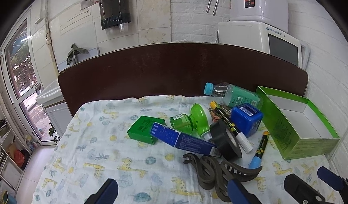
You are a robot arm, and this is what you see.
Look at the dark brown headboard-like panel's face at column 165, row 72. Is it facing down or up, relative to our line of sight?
down
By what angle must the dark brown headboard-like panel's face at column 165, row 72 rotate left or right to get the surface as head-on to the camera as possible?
turn it right by 4 deg
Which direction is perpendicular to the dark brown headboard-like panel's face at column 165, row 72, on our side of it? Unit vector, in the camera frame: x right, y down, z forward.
x=-0.01, y=0.44, z=-0.90
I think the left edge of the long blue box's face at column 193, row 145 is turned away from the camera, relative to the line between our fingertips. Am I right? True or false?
false
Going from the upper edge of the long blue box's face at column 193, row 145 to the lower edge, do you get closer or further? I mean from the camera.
further
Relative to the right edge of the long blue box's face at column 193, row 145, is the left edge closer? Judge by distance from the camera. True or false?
true
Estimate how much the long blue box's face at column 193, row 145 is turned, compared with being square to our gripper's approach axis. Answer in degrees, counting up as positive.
-7
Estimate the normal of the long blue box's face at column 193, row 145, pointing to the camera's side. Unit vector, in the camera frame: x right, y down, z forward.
x=0.61, y=0.07, z=-0.79
